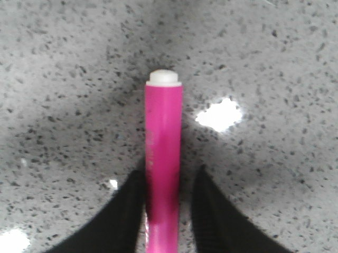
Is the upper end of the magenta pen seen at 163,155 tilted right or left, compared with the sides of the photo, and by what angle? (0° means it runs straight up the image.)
1 deg right.

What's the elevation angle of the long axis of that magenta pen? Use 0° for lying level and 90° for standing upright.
2 deg.

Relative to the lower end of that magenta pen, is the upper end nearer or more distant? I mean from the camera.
Nearer.

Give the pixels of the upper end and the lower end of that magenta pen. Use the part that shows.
163,69 and 161,252

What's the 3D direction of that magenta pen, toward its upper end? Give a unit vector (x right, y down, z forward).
x=0.02, y=-0.97, z=-0.25

